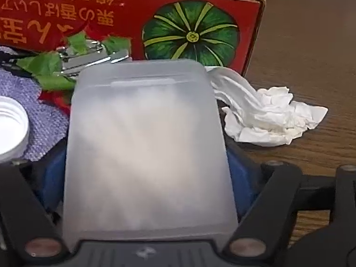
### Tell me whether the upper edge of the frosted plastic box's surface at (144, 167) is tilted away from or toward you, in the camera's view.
Away.

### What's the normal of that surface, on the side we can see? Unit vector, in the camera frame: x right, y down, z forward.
(0.04, -0.51, -0.86)

